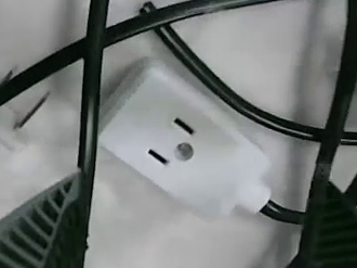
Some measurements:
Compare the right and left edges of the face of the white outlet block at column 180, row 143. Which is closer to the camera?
Left.
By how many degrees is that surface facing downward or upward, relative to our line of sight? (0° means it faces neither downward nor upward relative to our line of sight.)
Down by 22 deg.
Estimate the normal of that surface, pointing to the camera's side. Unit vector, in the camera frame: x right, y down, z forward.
[0.13, 0.36, -0.92]
